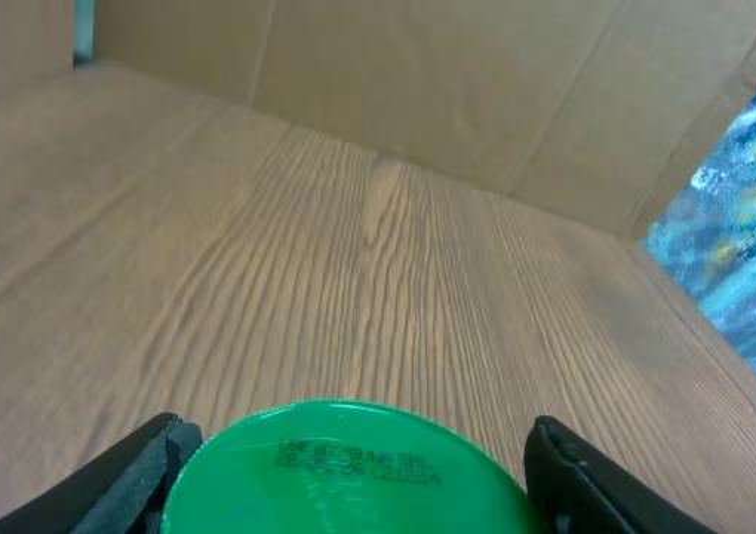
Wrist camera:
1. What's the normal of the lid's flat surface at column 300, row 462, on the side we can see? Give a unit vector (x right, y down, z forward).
x=0.15, y=-0.86, z=-0.48
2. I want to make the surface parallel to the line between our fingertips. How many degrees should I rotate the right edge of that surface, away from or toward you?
Turn it toward me by 7 degrees.
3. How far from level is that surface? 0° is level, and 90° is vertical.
11 degrees.
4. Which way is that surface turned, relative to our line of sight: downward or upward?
Upward.
